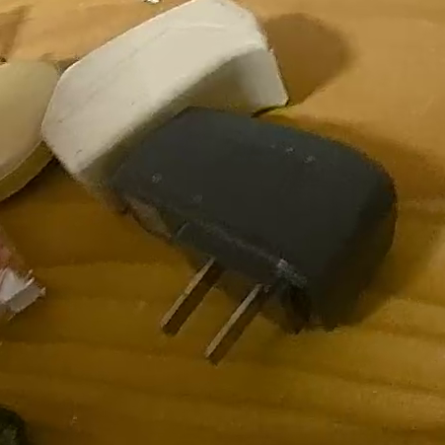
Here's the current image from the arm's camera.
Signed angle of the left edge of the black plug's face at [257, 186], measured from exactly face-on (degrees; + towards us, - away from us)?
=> -15
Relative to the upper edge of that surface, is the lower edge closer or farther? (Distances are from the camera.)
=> Closer.
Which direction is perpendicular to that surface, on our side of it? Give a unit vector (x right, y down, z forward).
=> [-0.27, -0.53, -0.81]
